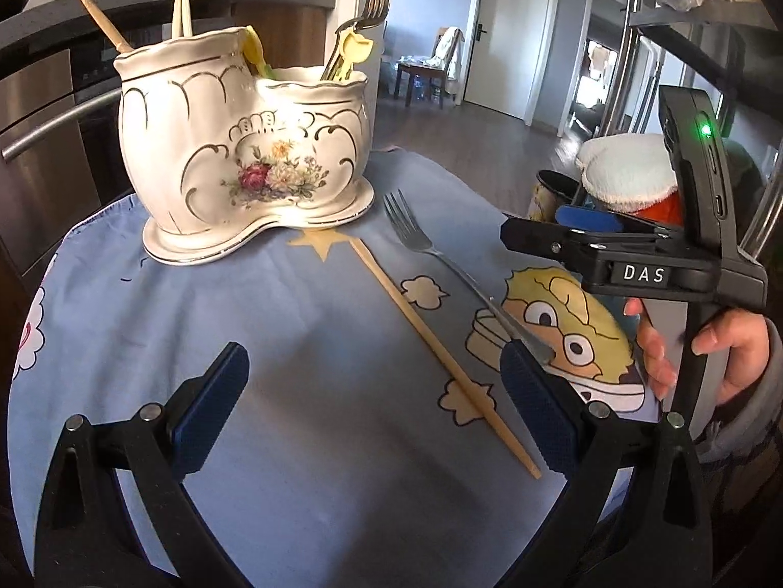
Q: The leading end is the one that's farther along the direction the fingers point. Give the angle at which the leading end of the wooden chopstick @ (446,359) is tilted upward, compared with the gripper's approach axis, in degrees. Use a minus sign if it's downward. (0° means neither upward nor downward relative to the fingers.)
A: 28
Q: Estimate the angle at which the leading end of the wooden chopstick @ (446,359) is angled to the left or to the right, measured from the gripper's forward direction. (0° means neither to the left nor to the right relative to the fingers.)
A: To the left by 32°.
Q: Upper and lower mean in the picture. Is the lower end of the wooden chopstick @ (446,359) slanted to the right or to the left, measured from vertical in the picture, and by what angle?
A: To the right by 38°.
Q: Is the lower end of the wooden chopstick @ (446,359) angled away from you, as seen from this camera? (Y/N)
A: N
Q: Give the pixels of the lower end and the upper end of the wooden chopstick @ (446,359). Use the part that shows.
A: (539,477) and (350,237)
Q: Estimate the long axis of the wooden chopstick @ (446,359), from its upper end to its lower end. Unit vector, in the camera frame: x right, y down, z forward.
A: (0.52, 0.67, -0.53)
